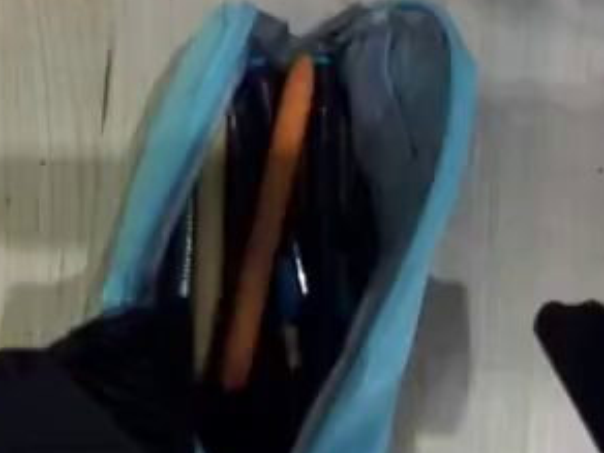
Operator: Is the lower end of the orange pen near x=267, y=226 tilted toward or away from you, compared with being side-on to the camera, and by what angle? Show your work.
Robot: Ends: lower x=229, y=389; upper x=307, y=57
Axis, upper to lower (right, down, forward): (-0.22, 0.97, -0.08)
Result: 4 degrees toward
